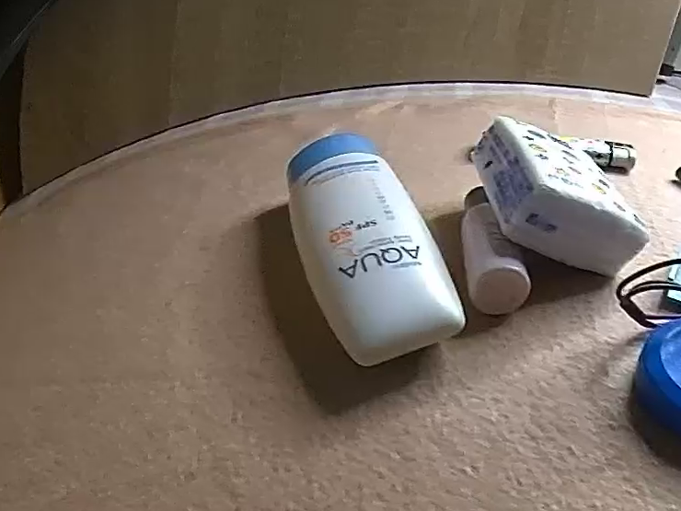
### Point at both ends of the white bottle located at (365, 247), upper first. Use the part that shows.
(322, 136) and (415, 357)

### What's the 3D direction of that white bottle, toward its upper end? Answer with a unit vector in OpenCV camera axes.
[-0.26, -0.58, 0.77]

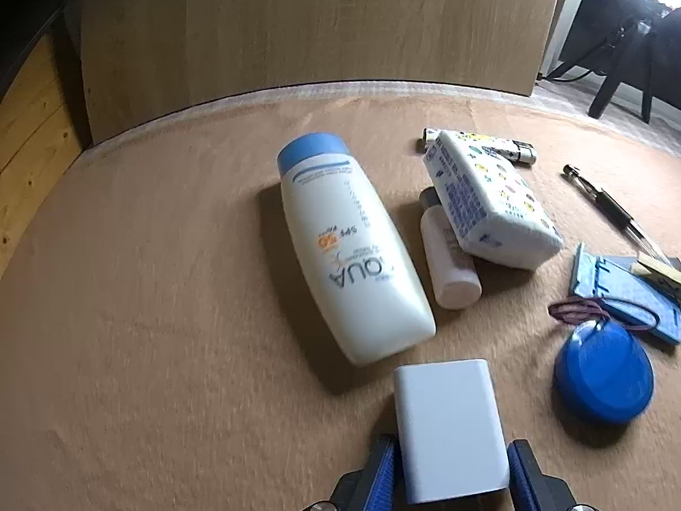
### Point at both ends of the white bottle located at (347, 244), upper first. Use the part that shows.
(309, 133) and (391, 355)

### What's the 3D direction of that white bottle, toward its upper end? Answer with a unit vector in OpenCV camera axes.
[-0.28, -0.76, 0.58]

